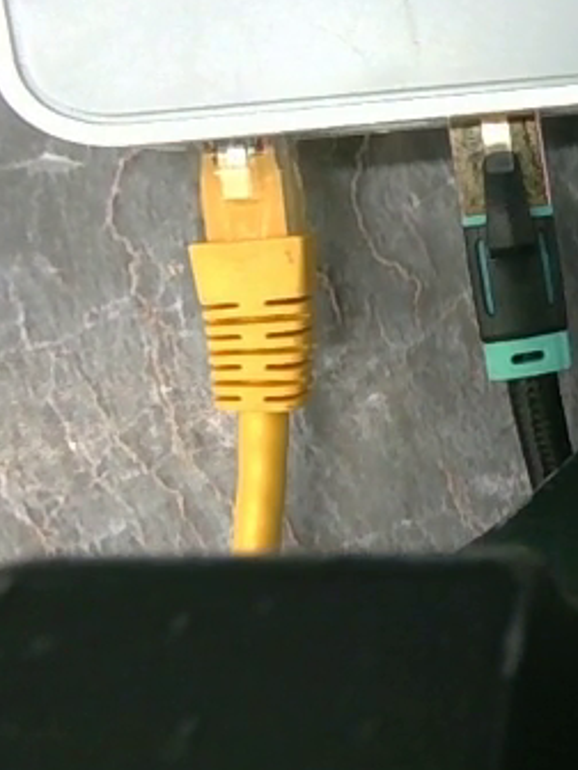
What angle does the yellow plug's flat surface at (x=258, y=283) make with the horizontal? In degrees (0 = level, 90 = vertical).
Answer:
5°.
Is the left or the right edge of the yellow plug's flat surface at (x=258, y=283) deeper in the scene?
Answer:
The left edge.
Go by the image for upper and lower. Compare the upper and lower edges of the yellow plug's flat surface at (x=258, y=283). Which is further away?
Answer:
The lower edge.
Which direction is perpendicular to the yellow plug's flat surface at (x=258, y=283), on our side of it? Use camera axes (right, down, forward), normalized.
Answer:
[-0.26, 0.23, -0.94]
